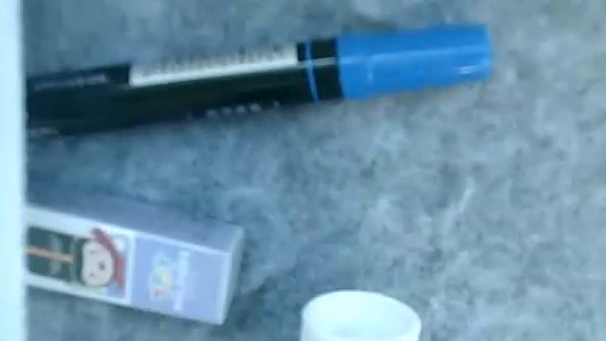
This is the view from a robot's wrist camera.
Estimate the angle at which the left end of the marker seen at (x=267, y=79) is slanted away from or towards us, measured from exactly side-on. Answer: away from us by 12 degrees
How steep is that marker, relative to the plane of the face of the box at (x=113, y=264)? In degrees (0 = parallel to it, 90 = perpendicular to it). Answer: 0 degrees
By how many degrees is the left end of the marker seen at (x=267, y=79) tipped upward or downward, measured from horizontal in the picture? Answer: downward by 7 degrees
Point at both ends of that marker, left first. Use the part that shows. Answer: (x=23, y=110) and (x=490, y=50)
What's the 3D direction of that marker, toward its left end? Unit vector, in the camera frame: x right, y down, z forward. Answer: x=-0.98, y=0.13, z=0.15
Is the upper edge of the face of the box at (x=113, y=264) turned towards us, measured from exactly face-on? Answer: yes
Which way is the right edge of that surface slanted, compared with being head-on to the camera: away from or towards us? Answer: towards us
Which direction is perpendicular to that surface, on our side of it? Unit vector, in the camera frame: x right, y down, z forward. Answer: x=-0.11, y=0.29, z=-0.95
